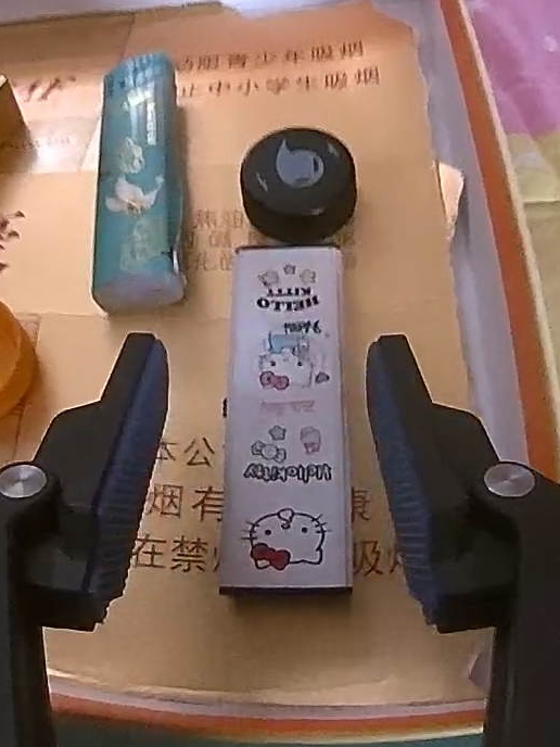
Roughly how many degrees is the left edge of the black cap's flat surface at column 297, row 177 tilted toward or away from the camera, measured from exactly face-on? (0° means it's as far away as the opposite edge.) 6° away.
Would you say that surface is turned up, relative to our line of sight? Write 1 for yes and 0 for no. 1
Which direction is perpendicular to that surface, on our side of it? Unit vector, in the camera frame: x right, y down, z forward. [-0.11, -0.28, -0.95]
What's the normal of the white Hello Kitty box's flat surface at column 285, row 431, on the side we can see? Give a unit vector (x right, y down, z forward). [-0.11, -0.38, -0.92]
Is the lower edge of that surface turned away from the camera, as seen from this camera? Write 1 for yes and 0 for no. 0
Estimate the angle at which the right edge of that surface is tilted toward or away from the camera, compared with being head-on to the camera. 6° toward.
